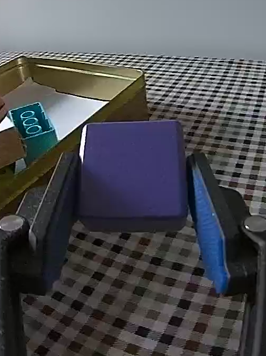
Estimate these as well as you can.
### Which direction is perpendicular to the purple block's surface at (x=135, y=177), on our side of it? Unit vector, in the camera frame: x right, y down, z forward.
(-0.06, -0.37, -0.93)

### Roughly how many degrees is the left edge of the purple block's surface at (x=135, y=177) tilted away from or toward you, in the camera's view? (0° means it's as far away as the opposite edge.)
Away by 4°

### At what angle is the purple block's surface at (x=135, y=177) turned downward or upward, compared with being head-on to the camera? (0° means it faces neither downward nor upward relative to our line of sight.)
Up by 22°

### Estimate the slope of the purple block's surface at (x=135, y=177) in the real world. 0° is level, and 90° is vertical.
27°

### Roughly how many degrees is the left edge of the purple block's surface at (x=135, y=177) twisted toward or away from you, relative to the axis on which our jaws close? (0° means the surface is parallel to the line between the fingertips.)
Away by 4°

